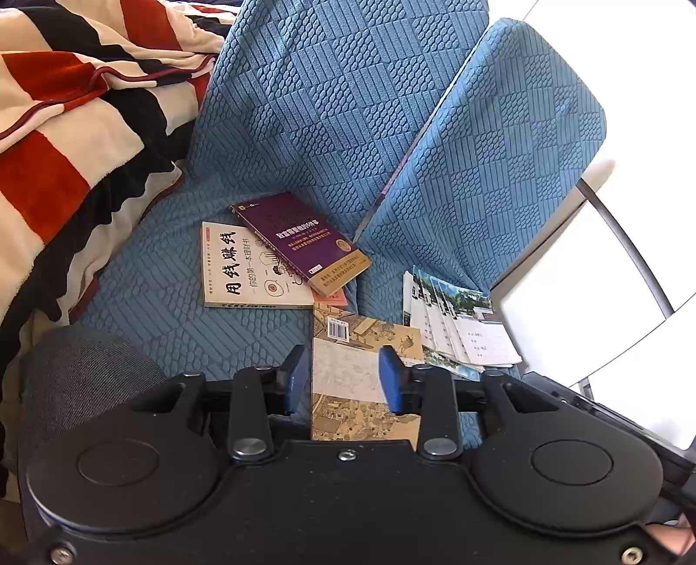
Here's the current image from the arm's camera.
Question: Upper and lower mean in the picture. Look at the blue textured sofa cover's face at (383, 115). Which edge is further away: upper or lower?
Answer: Lower.

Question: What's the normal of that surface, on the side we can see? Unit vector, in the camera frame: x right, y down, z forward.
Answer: x=0.01, y=0.67, z=-0.74

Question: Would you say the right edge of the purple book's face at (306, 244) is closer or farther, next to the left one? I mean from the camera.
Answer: Farther.

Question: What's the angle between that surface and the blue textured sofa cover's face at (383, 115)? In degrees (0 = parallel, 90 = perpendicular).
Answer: 90°.

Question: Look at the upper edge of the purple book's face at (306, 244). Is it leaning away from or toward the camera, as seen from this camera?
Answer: Away.

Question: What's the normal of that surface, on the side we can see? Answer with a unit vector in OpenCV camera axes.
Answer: x=0.47, y=-0.65, z=-0.59

